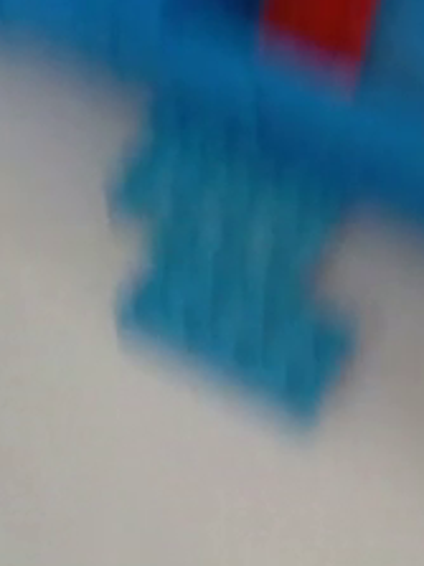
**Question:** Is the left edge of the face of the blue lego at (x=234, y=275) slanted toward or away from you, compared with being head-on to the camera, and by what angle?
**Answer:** away from me by 1°

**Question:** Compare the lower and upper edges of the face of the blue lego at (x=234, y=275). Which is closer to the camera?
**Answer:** the lower edge

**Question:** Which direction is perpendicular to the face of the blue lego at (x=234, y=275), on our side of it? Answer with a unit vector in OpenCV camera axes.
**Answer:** (-0.04, -0.37, -0.93)

